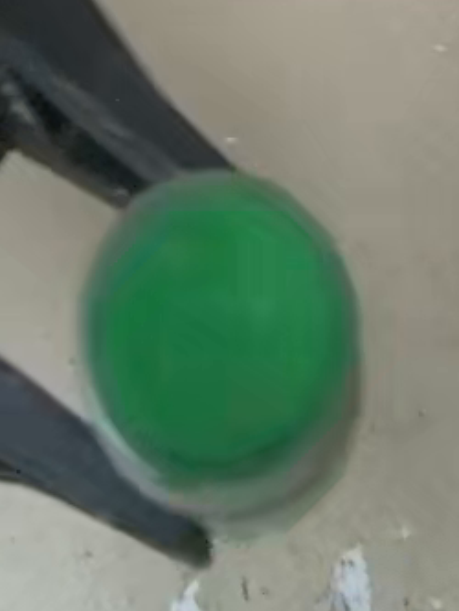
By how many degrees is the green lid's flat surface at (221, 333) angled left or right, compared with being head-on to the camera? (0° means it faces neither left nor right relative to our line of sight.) 6 degrees left
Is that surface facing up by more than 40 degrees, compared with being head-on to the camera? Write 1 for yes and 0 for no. 0
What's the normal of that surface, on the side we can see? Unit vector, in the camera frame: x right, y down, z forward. (-0.10, -0.30, -0.95)
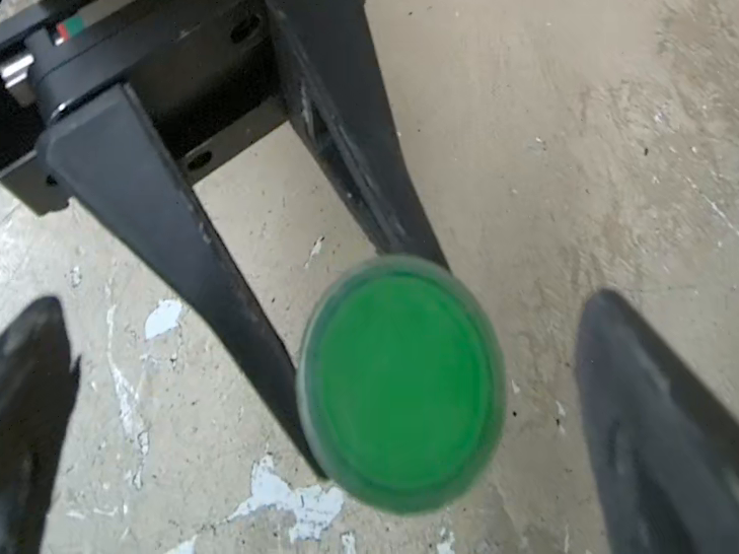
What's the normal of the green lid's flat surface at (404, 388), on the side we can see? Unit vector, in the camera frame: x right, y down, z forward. (0.06, -0.04, -1.00)
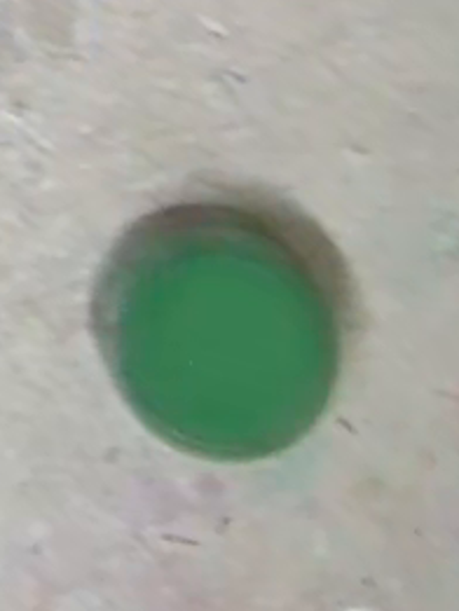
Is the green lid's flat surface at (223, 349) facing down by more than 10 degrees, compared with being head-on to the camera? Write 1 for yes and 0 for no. 1
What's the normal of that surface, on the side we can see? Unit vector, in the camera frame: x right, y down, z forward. (0.24, 0.30, -0.93)
